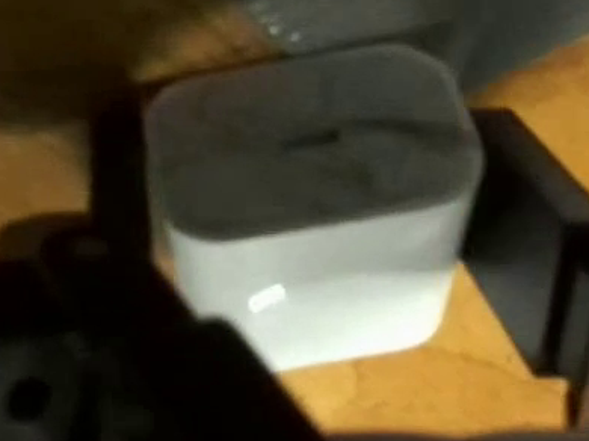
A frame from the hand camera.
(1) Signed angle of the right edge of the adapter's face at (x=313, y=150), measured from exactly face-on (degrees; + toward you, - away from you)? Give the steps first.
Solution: Normal (right, down, forward): [0.06, -0.44, -0.90]
Result: -5
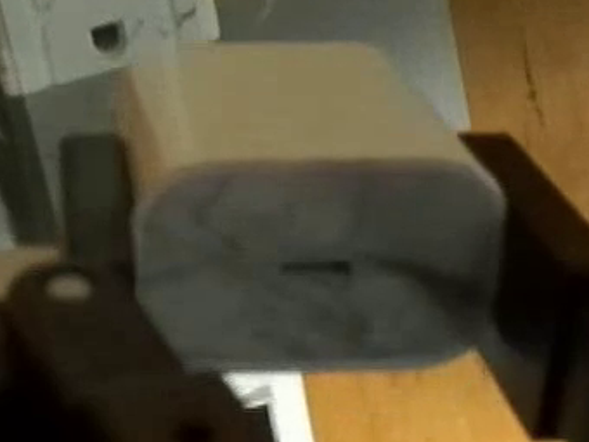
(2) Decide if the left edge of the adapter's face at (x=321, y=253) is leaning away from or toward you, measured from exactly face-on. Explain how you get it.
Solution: Normal (right, down, forward): [0.15, 0.41, -0.90]
Result: Toward.
